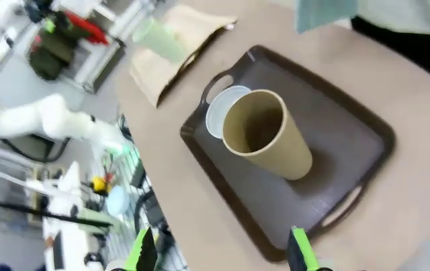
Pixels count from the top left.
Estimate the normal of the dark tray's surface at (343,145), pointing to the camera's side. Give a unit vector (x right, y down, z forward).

x=-0.59, y=-0.38, z=-0.72

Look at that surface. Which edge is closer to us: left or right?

the right edge

